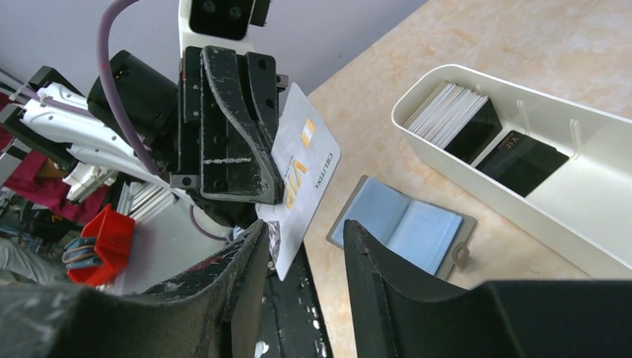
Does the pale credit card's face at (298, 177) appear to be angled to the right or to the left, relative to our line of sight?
left
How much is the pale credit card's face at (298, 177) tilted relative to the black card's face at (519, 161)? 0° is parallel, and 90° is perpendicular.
35 degrees
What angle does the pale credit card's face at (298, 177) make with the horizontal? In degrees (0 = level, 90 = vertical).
36 degrees
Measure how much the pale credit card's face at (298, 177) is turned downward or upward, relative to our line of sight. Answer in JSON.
{"direction": "down", "degrees": 1}
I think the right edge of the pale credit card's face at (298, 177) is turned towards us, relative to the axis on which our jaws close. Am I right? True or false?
true
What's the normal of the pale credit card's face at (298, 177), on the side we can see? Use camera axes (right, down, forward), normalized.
(-0.86, 0.01, -0.52)
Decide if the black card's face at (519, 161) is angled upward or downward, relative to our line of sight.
up
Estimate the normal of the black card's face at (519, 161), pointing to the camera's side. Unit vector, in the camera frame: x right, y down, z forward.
(-0.55, -0.49, -0.68)
